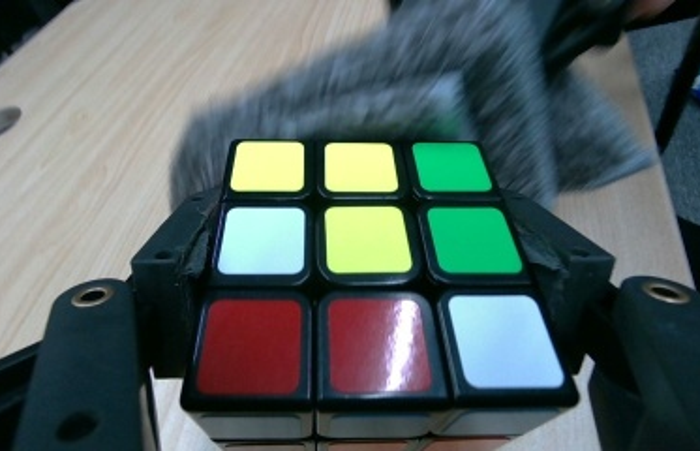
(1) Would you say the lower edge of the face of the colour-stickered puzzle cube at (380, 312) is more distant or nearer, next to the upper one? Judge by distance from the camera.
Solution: Nearer
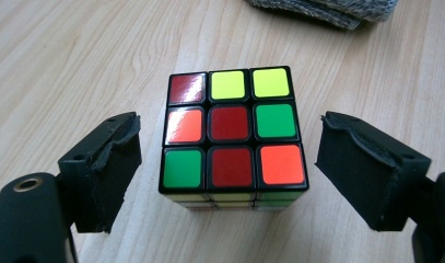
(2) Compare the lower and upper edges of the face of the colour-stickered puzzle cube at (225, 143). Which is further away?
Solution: Upper
